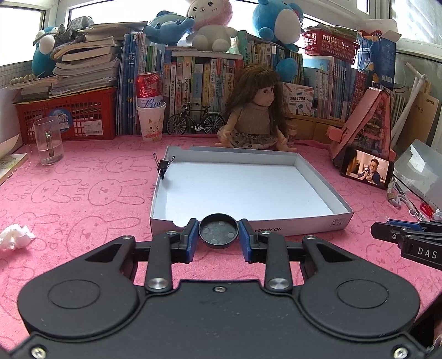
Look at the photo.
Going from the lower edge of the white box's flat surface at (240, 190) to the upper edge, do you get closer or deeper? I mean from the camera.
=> Deeper
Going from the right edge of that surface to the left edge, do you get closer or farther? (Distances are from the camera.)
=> Closer
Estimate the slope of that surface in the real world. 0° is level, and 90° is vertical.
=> 1°
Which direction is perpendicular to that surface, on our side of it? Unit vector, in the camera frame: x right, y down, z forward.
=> (0.11, -0.85, -0.52)
